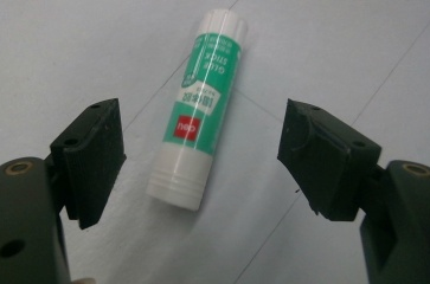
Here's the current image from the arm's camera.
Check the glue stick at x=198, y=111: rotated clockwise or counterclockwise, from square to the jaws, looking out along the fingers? clockwise
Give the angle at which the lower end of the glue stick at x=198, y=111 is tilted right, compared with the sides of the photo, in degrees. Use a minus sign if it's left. -16
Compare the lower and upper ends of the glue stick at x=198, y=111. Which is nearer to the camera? lower
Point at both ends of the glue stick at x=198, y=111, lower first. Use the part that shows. x=172, y=204 and x=227, y=9
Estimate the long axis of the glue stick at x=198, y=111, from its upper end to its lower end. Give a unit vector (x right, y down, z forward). x=-0.25, y=0.95, z=-0.18
